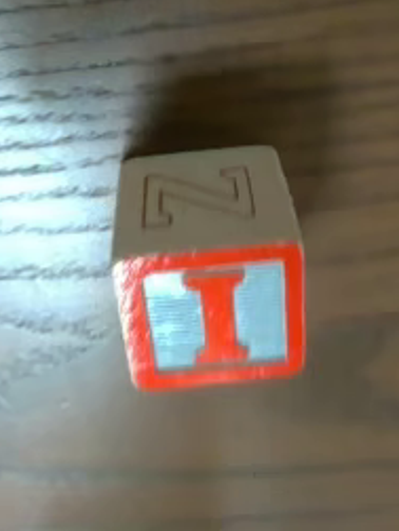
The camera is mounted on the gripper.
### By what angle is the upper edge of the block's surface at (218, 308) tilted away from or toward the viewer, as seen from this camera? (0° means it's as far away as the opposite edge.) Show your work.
Normal (right, down, forward): (0.06, 0.62, -0.78)
Result: toward by 42 deg

